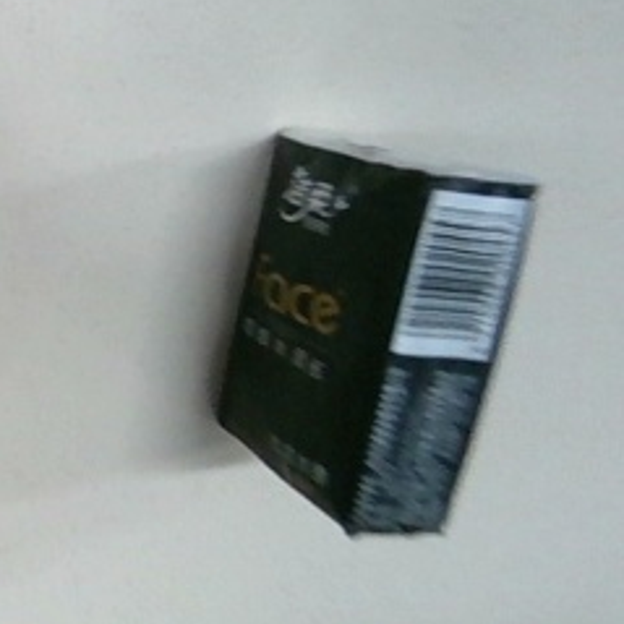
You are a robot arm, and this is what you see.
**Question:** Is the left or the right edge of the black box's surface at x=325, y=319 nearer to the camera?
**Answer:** right

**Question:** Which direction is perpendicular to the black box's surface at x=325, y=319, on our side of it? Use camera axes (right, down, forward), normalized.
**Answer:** (-0.79, -0.05, -0.61)

